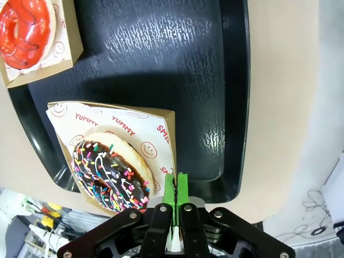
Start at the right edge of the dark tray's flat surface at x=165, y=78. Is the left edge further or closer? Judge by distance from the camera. further
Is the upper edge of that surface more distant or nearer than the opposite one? nearer
